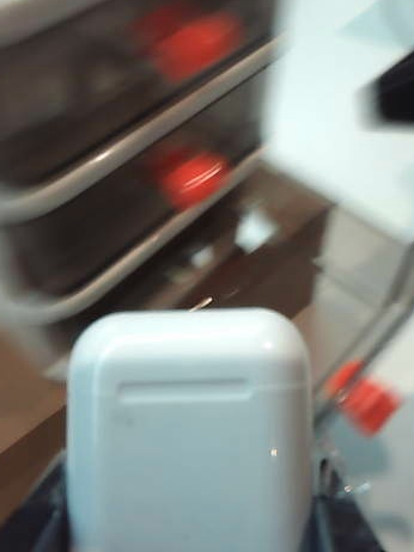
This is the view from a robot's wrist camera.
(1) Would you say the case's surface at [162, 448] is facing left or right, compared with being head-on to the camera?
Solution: Left.
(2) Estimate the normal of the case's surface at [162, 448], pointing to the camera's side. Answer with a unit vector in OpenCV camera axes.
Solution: [-0.08, -0.08, -0.99]
